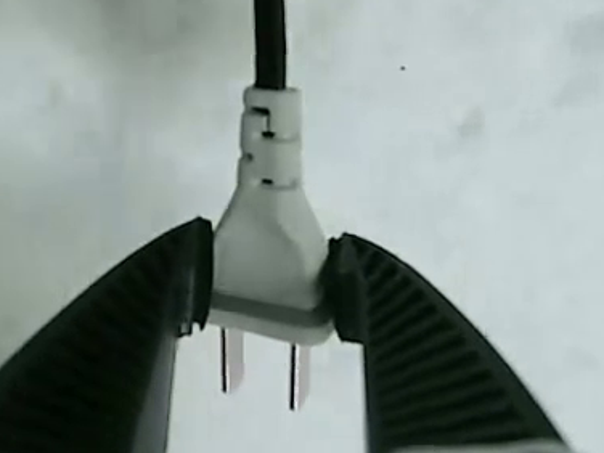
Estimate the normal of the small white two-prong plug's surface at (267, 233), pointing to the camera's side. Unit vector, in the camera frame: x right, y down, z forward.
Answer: [-0.17, 0.36, -0.92]
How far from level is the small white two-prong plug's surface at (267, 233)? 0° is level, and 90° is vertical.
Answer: 13 degrees.
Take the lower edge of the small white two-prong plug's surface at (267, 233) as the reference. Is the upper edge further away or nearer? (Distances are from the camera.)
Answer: Nearer.
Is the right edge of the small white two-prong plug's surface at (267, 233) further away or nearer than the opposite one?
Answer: Nearer.
